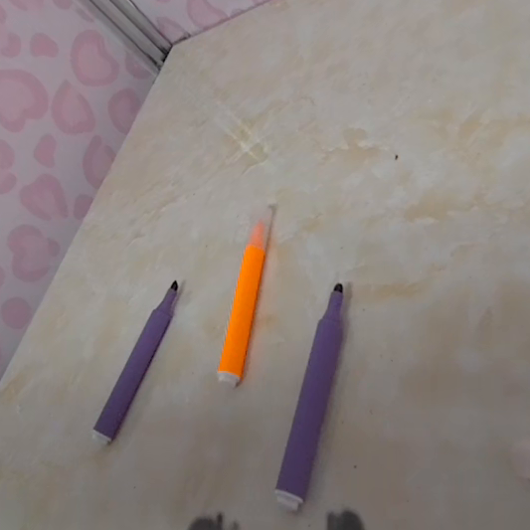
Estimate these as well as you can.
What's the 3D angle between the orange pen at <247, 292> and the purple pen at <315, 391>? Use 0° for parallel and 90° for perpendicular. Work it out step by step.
Ends: upper <265, 205>; lower <227, 382>
Axis, lower to upper (right, down, forward): [0.18, -0.81, 0.56]
Other ends: upper <342, 284>; lower <287, 508>
Other axis, lower to upper: [0.29, -0.86, 0.43]
Result: 10°.
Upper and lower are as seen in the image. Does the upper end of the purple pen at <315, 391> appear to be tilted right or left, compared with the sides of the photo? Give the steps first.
Ends: upper <342, 284>; lower <287, 508>
Result: Right.
